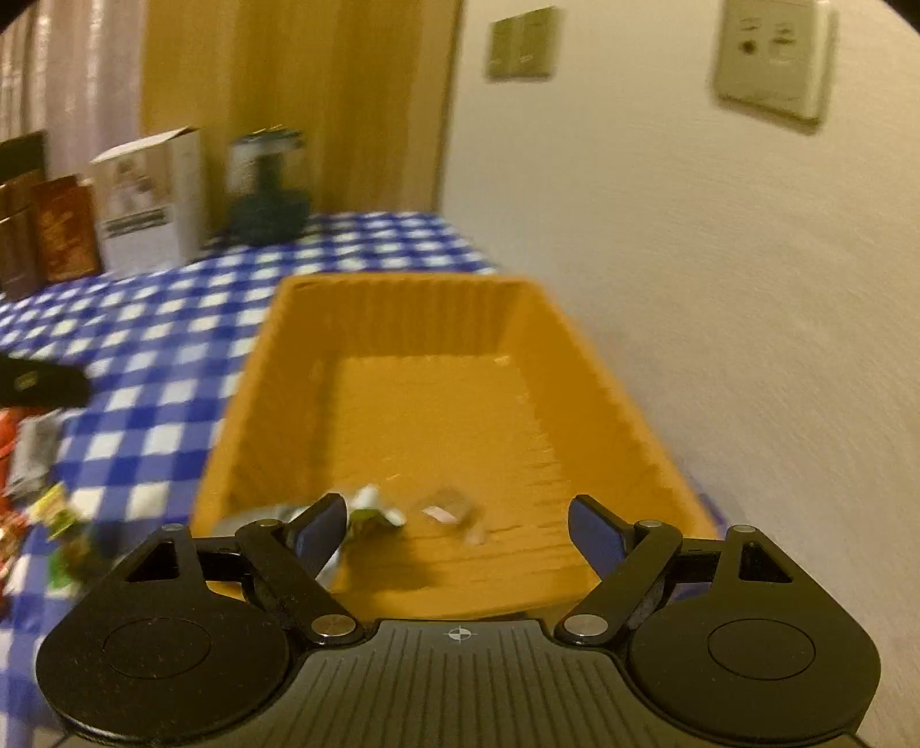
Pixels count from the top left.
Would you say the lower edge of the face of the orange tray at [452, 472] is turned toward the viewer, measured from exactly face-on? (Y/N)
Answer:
Y
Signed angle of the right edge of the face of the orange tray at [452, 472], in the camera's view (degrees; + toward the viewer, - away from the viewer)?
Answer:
-7
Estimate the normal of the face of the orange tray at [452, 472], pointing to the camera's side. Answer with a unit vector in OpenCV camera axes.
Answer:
x=0.10, y=-0.80, z=-0.59
